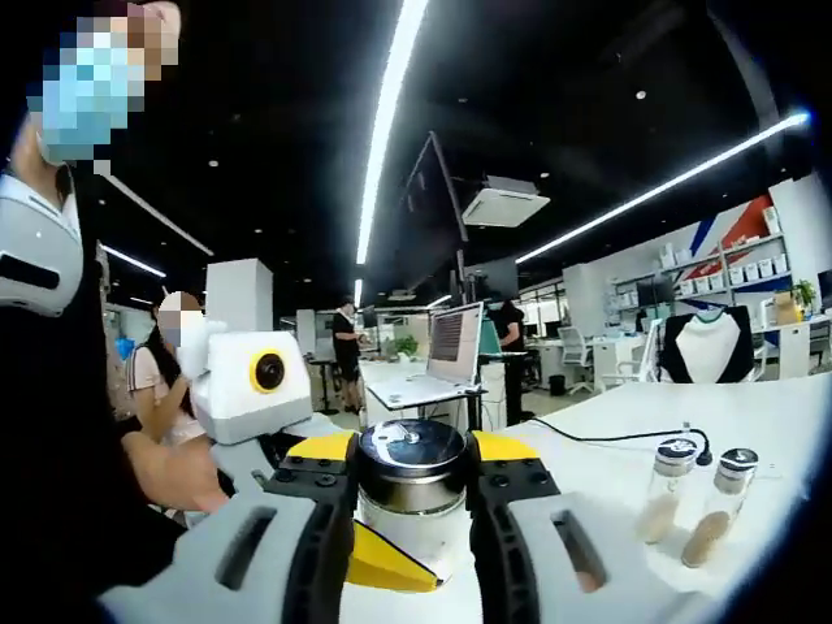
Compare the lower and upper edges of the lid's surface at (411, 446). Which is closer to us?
Lower.
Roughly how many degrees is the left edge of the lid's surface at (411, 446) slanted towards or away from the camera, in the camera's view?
2° towards.
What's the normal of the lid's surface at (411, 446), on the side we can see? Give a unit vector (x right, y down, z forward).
x=0.02, y=-0.97, z=-0.24
